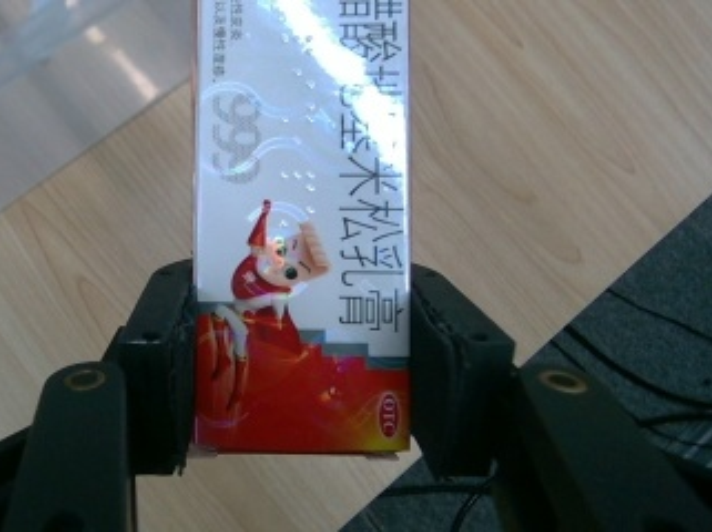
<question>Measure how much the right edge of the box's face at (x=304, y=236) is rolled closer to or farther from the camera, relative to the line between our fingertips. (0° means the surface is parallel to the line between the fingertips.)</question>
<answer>closer to the camera by 3°</answer>
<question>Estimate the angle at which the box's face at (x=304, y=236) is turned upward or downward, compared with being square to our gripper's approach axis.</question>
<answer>upward by 22°</answer>
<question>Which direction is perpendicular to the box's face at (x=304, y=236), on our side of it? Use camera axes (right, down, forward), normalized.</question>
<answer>[0.18, -0.06, -0.98]</answer>
